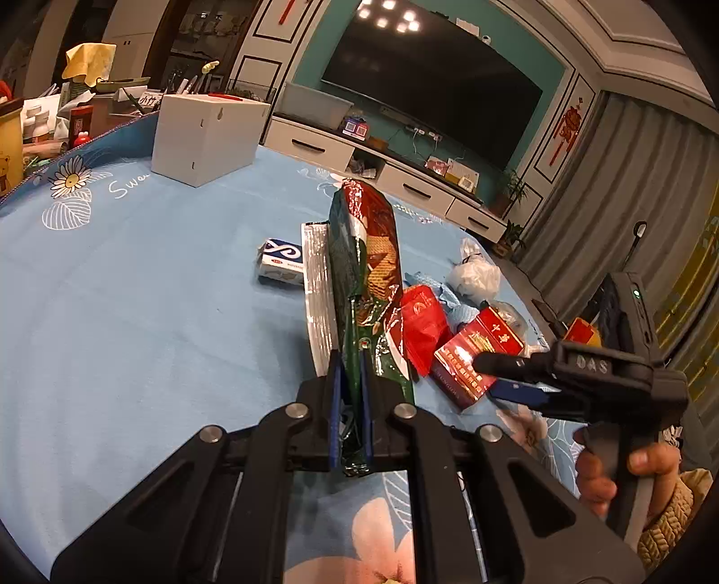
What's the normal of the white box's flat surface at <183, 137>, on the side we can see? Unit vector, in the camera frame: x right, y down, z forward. (-0.08, 0.55, -0.83)
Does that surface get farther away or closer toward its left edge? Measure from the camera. farther away
